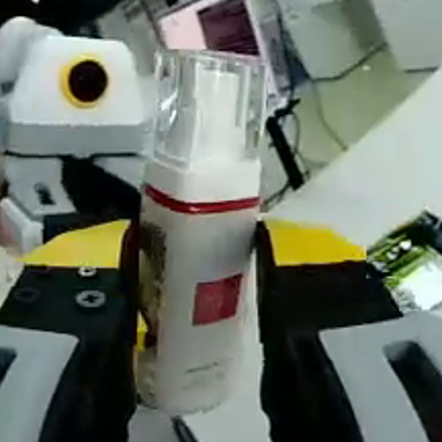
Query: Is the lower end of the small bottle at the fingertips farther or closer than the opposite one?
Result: Farther.
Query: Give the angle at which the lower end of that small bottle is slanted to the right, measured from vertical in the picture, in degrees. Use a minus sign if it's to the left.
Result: -5
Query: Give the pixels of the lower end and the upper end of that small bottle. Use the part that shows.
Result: 182,413 and 215,53
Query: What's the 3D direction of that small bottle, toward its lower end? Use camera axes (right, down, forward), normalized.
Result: (-0.08, 0.89, 0.44)
